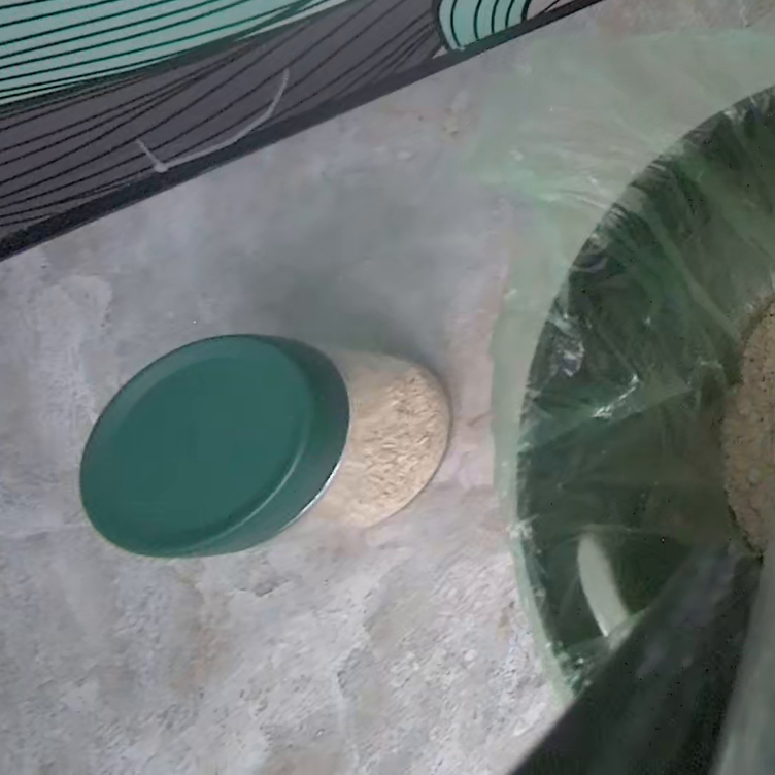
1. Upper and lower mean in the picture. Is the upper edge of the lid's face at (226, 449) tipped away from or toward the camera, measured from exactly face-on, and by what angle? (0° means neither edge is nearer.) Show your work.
Normal (right, down, forward): x=-0.50, y=-0.06, z=-0.87
Result: 2 degrees away from the camera
